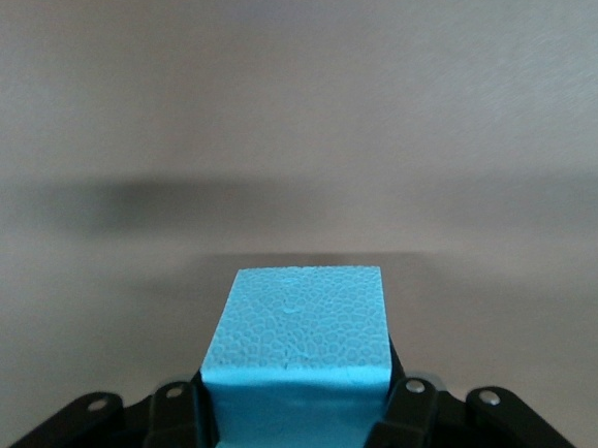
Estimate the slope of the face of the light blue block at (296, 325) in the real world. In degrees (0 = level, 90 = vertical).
79°
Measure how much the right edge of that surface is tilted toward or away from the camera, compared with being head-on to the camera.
toward by 6°
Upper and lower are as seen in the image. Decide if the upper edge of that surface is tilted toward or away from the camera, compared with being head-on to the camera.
away
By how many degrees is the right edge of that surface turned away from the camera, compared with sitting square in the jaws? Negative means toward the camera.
-1
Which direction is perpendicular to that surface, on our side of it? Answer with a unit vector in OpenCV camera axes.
x=-0.06, y=-0.91, z=-0.41
